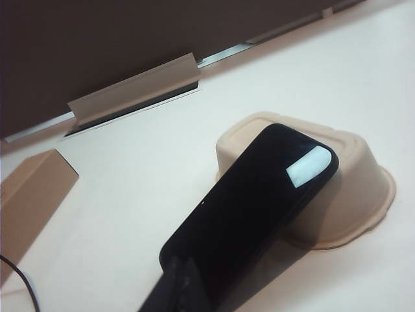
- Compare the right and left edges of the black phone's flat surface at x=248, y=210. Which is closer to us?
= The right edge
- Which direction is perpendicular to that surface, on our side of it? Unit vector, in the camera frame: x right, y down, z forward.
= (-0.56, -0.53, -0.63)
